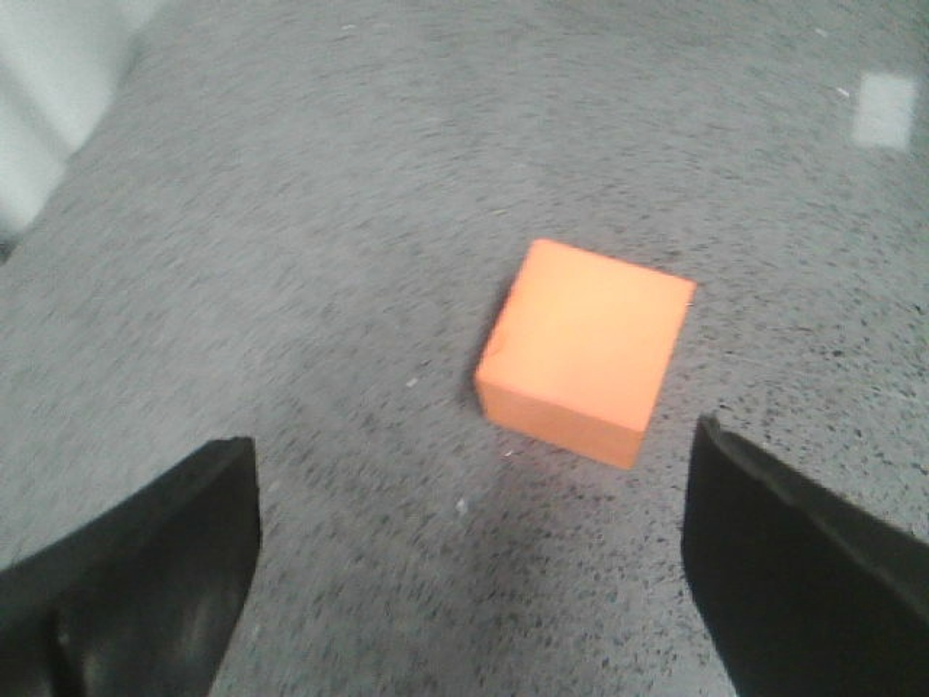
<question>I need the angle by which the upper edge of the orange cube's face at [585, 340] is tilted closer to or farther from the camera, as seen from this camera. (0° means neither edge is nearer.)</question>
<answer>farther by 23 degrees</answer>
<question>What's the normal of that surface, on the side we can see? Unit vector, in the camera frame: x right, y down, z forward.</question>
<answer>[-0.14, -0.38, -0.92]</answer>
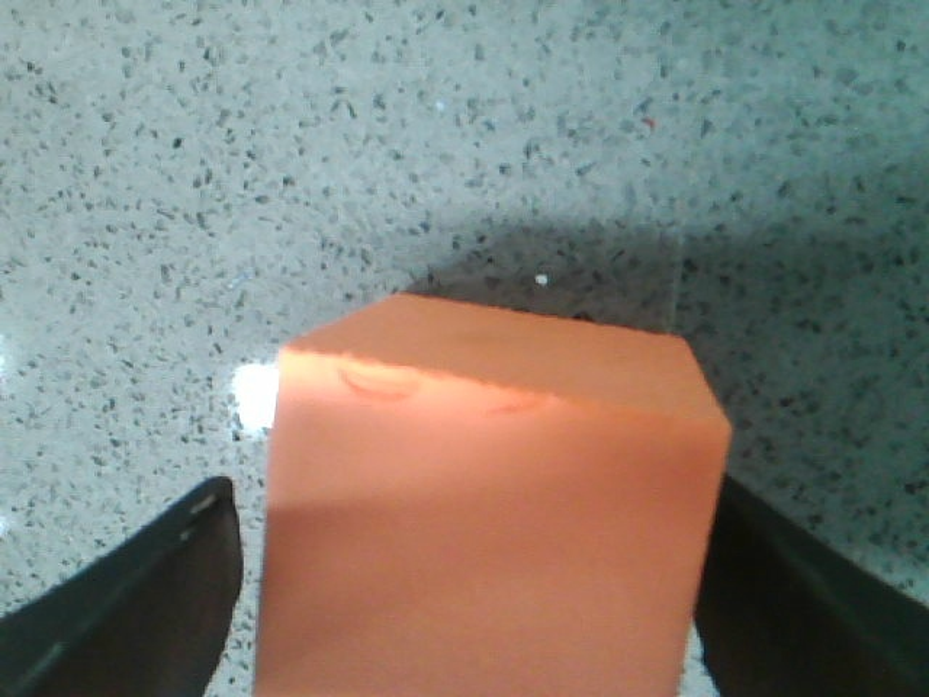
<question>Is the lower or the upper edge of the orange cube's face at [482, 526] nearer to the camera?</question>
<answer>upper</answer>
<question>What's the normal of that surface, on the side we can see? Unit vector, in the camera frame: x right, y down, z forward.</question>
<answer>[-0.18, 0.17, -0.97]</answer>
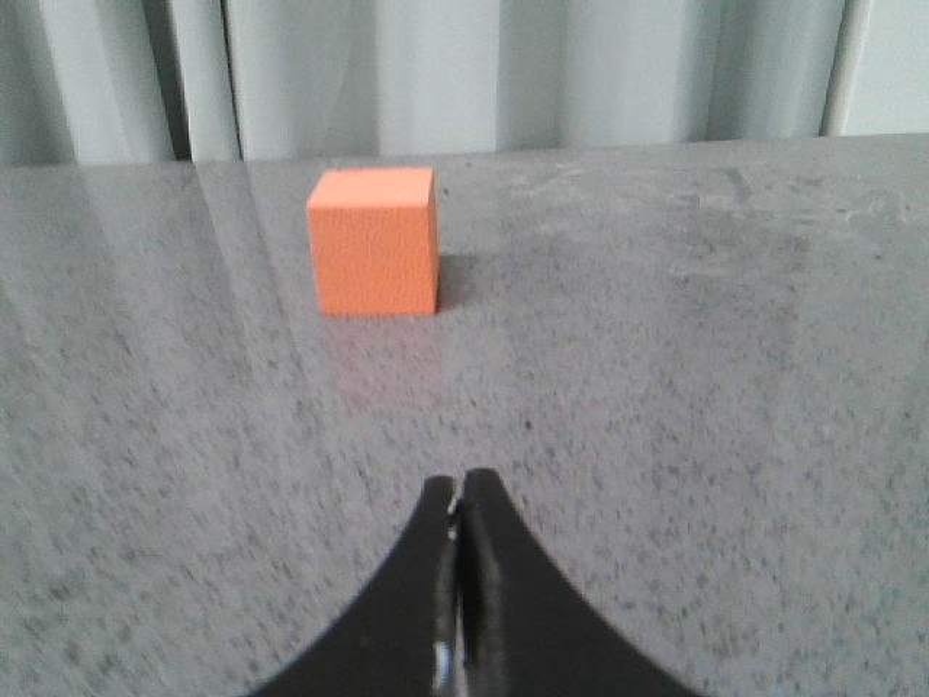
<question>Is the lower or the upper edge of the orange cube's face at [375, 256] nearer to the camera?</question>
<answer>upper</answer>
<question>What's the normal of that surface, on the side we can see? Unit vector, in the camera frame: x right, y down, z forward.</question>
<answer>[-0.02, 0.52, -0.86]</answer>
